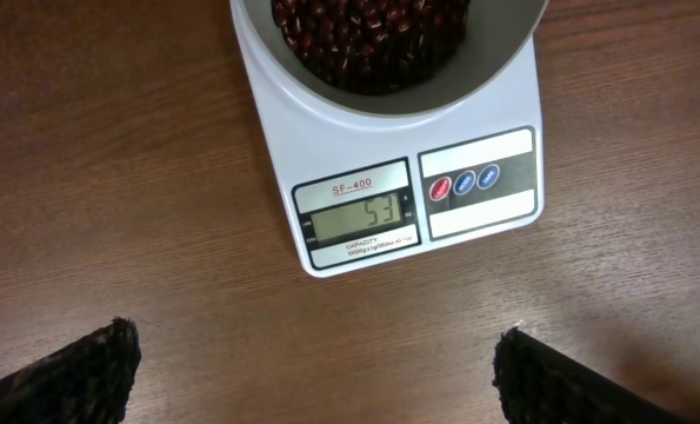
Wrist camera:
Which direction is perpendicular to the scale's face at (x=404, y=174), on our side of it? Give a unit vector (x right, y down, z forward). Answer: [0.14, 0.31, -0.94]
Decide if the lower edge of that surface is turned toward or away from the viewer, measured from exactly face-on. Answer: Away
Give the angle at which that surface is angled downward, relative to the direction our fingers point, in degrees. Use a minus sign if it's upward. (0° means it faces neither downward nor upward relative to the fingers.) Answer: -8
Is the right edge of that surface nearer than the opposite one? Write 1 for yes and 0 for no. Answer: 0
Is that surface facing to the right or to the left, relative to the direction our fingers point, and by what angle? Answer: 4° right
